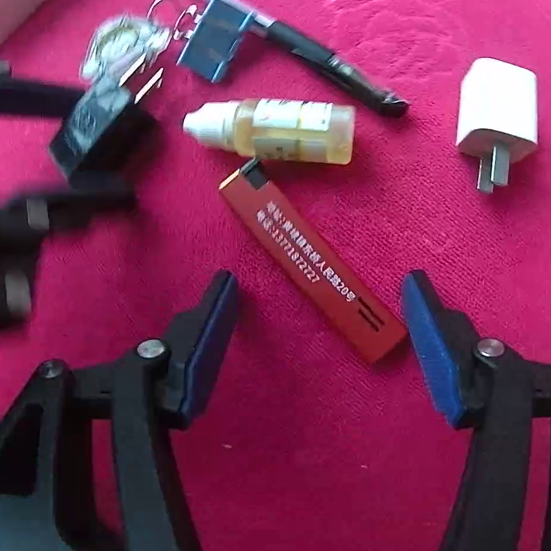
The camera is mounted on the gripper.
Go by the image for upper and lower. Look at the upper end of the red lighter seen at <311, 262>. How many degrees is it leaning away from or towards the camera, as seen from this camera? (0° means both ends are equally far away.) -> 2 degrees towards
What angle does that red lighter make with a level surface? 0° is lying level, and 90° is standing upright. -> 4 degrees
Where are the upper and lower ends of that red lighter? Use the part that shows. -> <235, 170> and <390, 351>
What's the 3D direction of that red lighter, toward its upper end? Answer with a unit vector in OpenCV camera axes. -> (-0.64, -0.77, 0.01)
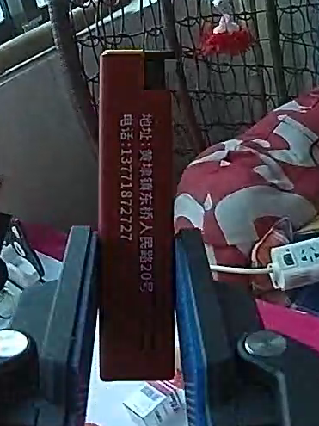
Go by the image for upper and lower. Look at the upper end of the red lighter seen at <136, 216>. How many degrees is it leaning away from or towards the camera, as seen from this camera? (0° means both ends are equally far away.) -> 5 degrees towards
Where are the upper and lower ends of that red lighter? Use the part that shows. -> <134, 50> and <138, 380>
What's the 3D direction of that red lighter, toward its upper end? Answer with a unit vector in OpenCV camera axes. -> (-0.01, -1.00, -0.07)
